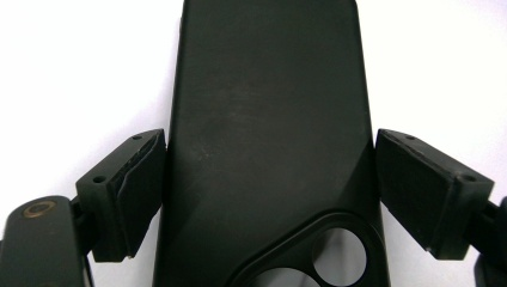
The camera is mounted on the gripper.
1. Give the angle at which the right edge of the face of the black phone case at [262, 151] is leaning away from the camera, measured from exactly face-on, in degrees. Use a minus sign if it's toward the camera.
4
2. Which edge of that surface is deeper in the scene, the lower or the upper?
Upper
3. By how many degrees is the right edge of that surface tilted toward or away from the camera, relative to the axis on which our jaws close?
Away by 2 degrees
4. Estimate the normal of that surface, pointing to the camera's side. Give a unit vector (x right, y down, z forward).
x=0.04, y=-0.24, z=-0.97
